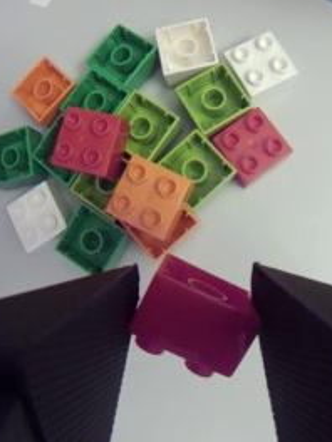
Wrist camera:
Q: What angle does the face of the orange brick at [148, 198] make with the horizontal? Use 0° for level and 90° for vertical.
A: 4°.
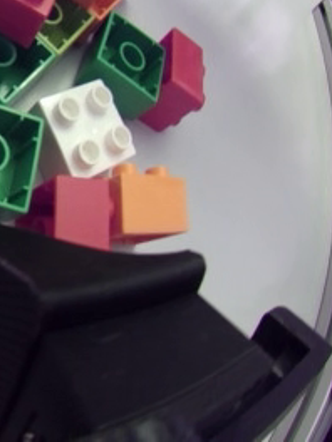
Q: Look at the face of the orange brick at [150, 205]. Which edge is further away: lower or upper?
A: The upper edge.
